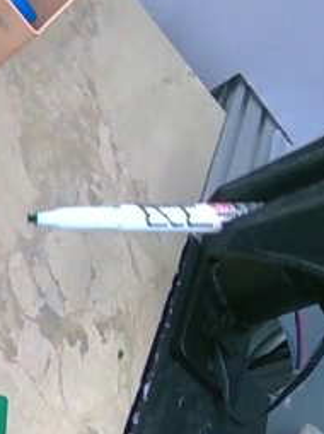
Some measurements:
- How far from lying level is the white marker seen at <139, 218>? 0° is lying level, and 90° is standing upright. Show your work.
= Ends: left <29, 218>; right <259, 218>
Axis, right to left (right, down, forward): [-0.93, -0.02, -0.38]
Up: [0.79, -0.40, -0.46]
Result: 33 deg.
